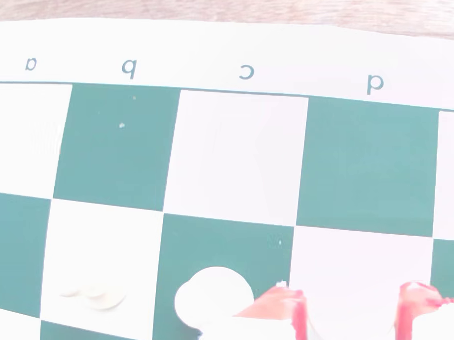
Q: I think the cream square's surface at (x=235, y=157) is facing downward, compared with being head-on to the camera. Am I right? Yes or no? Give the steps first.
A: Normal (right, down, forward): x=-0.17, y=-0.21, z=-0.96
Result: No.
